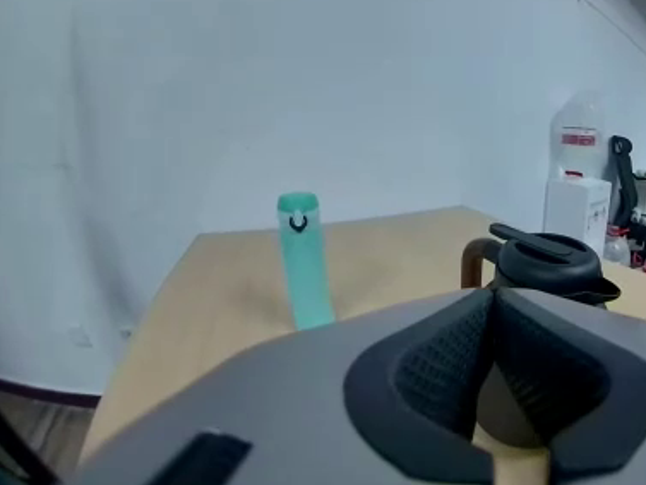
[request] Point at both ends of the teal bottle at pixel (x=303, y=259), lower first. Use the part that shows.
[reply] (x=316, y=326) and (x=297, y=192)
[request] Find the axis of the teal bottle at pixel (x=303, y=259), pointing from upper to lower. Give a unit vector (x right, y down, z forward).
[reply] x=0.09, y=0.91, z=0.41
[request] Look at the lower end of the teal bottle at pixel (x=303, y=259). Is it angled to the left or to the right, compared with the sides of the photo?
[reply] right
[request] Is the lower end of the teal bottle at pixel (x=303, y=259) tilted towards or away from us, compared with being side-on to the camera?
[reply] away
